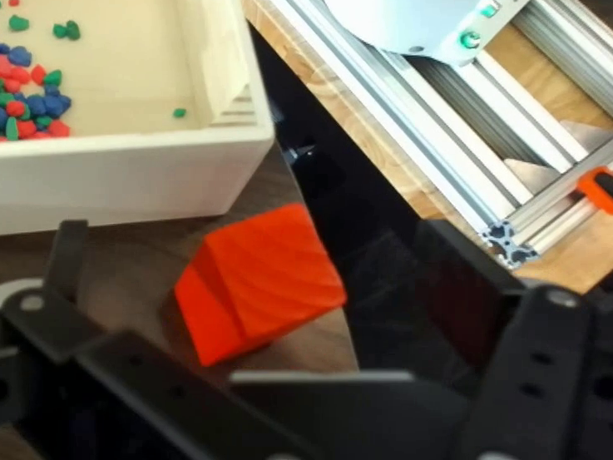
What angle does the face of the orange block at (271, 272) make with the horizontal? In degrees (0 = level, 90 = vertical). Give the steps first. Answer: Normal (right, down, forward): x=0.19, y=-0.26, z=-0.95
Up: x=0.32, y=-0.31, z=-0.89
Result: 8 deg.
